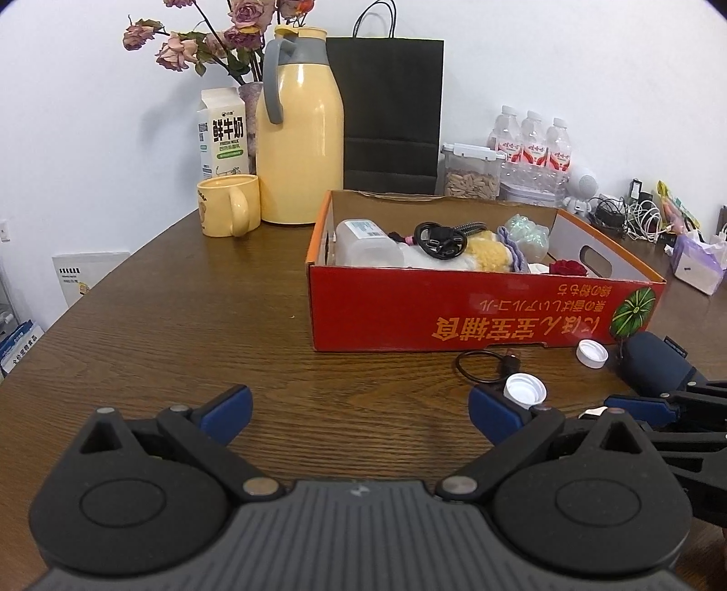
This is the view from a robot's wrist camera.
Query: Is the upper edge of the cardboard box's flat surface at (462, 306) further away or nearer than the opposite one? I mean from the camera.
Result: Nearer.
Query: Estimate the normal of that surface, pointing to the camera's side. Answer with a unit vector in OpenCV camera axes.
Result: x=0.03, y=0.55, z=-0.84
